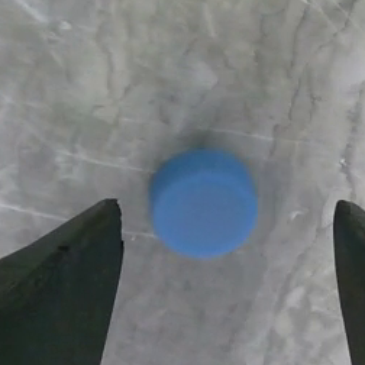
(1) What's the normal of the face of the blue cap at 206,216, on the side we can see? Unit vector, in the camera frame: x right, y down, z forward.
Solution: x=0.08, y=0.48, z=-0.88
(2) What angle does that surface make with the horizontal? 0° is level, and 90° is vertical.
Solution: 3 deg.
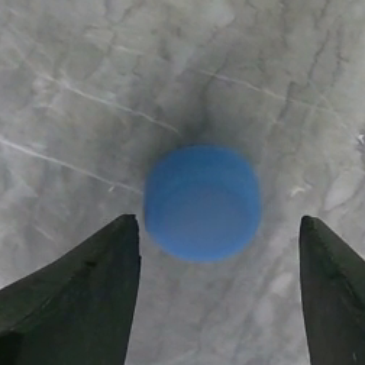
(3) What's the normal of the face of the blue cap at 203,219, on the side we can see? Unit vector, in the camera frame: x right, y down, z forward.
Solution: x=0.01, y=0.53, z=-0.85
